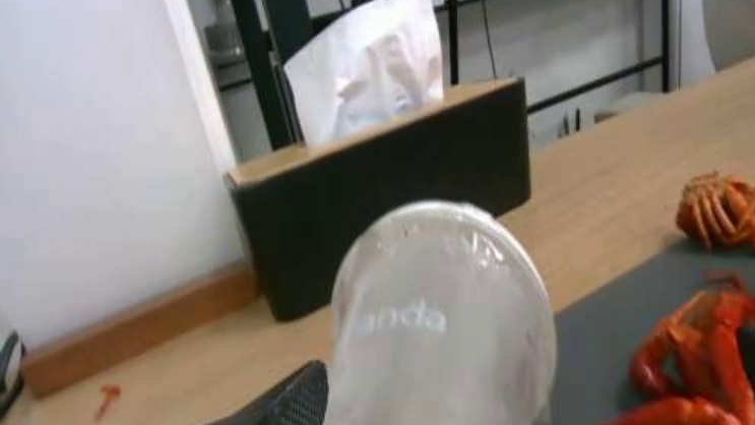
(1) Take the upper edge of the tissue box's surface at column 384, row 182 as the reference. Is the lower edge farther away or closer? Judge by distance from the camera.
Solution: Farther away.
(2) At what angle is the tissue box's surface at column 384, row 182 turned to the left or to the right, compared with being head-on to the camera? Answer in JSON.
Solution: {"direction": "right", "degrees": 22}
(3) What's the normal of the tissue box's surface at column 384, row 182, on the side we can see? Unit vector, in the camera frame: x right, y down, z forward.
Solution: (0.36, 0.25, -0.90)
